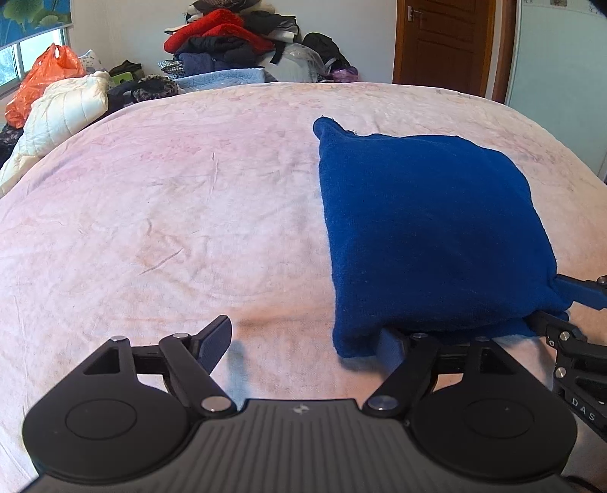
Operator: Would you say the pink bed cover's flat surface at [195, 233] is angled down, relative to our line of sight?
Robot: No.
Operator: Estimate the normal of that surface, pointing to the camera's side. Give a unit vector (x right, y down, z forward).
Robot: x=-0.01, y=-0.71, z=-0.71
